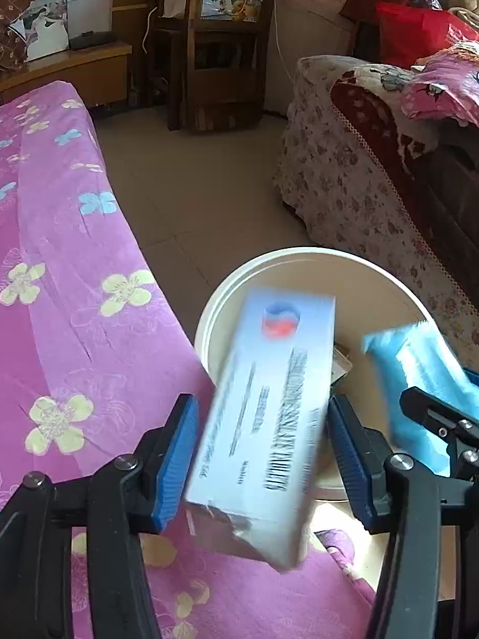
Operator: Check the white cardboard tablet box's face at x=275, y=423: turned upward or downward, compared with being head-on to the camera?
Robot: Up.
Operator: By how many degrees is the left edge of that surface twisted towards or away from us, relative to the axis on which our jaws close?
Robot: Towards by 3°.
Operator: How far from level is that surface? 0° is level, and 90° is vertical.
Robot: 7°.
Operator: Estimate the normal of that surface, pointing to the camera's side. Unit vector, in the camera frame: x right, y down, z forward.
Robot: [0.01, -0.56, -0.83]
